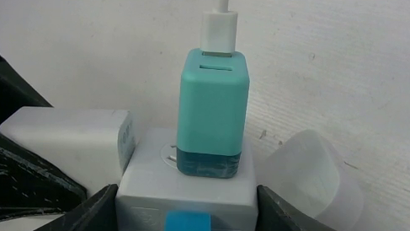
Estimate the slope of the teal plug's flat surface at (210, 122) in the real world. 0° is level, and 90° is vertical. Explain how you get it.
Normal (right, down, forward): [-0.05, 0.38, -0.92]
Up: [-0.50, -0.31, -0.81]
Result: 49°
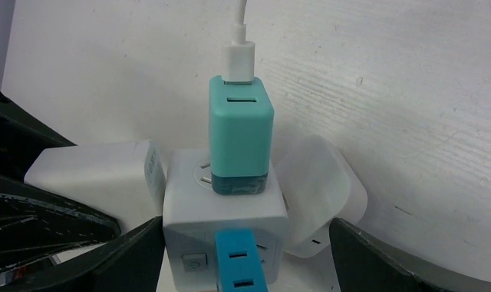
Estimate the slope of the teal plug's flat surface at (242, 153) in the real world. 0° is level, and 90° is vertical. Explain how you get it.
Normal (right, down, forward): [0.06, 0.51, -0.86]
Up: [-0.59, -0.12, -0.80]
Result: 54°
